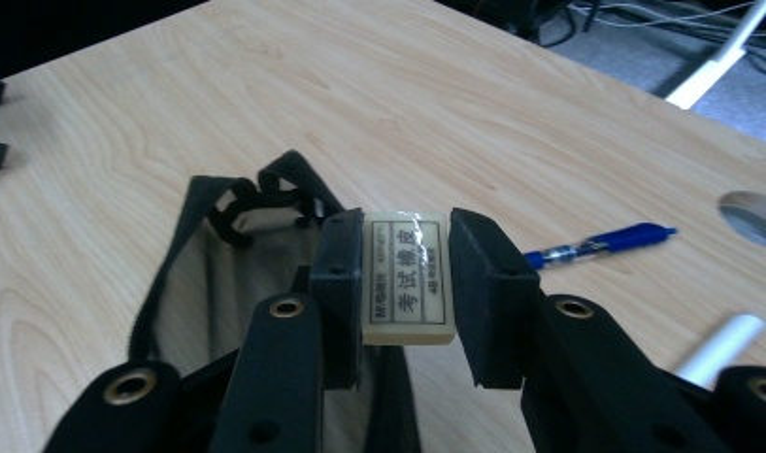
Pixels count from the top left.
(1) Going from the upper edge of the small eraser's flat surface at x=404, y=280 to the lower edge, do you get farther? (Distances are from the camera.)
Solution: no
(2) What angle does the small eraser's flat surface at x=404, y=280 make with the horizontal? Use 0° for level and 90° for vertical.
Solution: 4°
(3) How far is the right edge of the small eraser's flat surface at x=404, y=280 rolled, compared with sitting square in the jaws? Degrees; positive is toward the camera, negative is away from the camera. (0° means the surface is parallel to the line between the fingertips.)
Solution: 0
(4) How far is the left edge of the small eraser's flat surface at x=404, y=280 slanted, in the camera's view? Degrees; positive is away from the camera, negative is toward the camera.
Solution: -6
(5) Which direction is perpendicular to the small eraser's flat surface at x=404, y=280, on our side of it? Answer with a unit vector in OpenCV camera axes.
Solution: (0.05, -0.55, -0.84)
